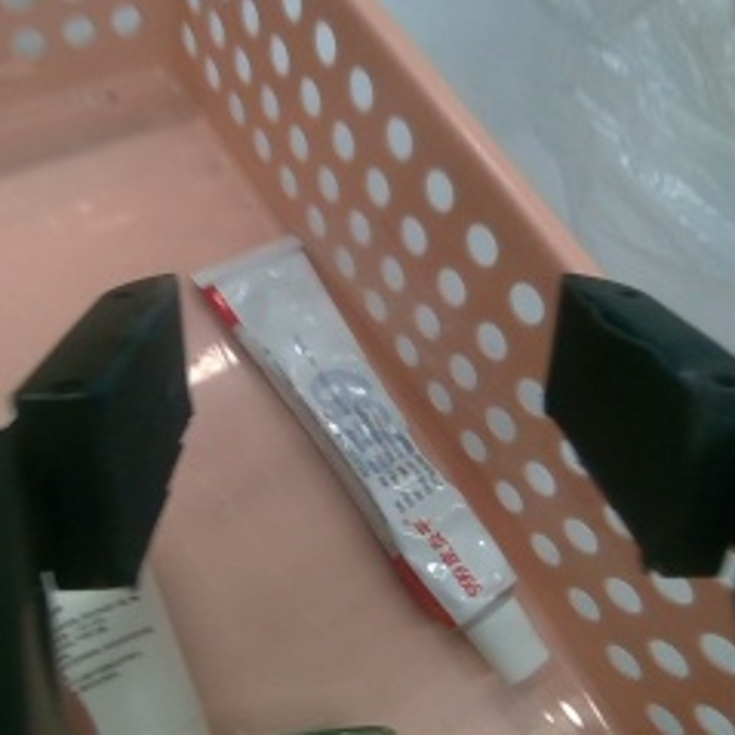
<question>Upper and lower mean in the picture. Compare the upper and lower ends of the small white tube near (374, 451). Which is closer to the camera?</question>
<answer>Lower</answer>
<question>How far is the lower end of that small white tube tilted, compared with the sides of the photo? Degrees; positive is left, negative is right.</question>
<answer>-35</answer>
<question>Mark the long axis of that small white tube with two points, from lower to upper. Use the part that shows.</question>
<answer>(529, 674) and (233, 249)</answer>
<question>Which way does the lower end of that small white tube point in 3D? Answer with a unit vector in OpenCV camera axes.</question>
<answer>x=0.56, y=0.77, z=-0.29</answer>
